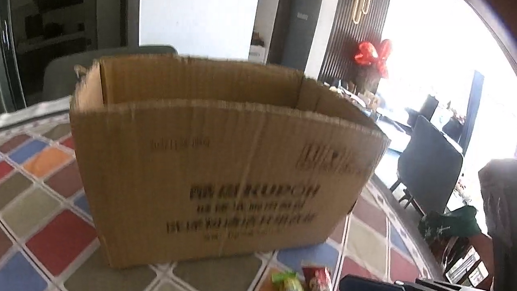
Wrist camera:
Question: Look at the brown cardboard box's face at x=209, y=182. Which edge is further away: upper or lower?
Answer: The lower edge.

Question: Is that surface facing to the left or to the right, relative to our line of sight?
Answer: To the right.

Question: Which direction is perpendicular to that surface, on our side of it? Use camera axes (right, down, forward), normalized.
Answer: x=0.35, y=0.54, z=-0.77

